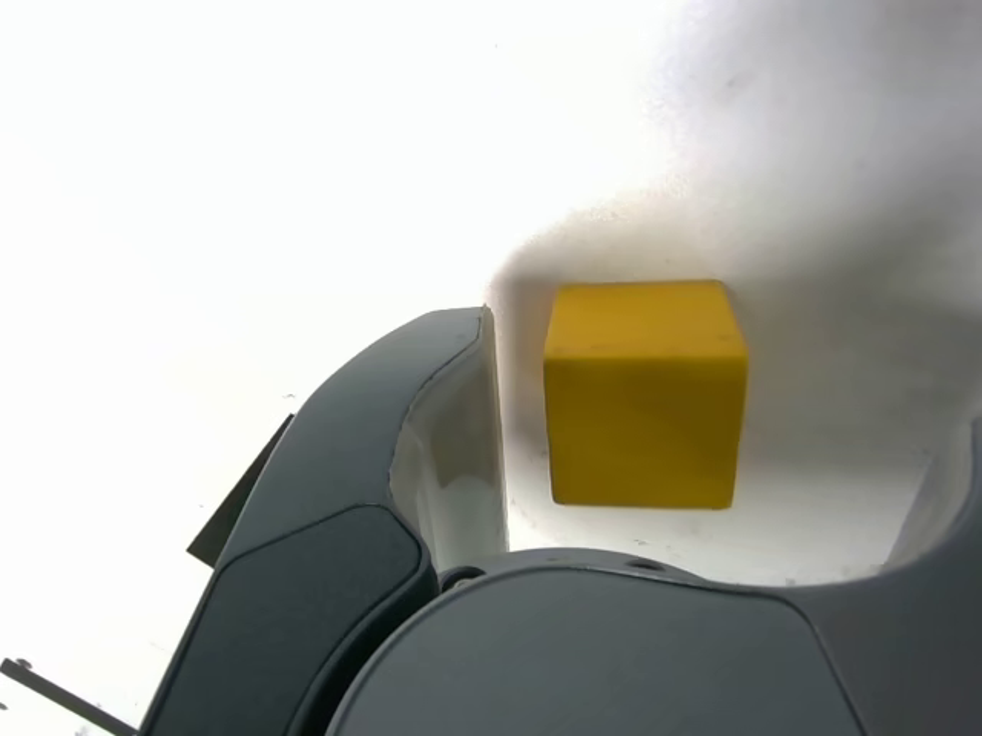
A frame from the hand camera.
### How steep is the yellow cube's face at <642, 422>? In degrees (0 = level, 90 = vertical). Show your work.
Normal (right, down, forward): x=-0.20, y=0.45, z=-0.87
Up: x=-0.18, y=0.49, z=-0.85
Result: 3 deg

